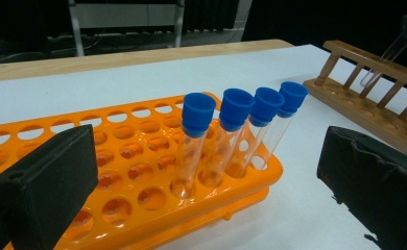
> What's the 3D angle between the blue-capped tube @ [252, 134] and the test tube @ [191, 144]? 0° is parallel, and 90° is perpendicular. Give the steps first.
Ends: upper [273, 89]; lower [232, 177]
Axis, lower to upper (right, down, forward): x=0.17, y=-0.71, z=-0.68
Other ends: upper [202, 93]; lower [180, 198]
Other axis, lower to upper: x=0.17, y=-0.69, z=-0.71
Result: 2 degrees
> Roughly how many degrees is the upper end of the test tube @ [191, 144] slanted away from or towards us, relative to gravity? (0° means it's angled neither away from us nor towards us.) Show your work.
Ends: upper [202, 93]; lower [180, 198]
Axis, lower to upper (right, down, forward): x=0.17, y=-0.69, z=-0.71
Up: x=0.18, y=-0.76, z=-0.63
Result: towards us by 6 degrees
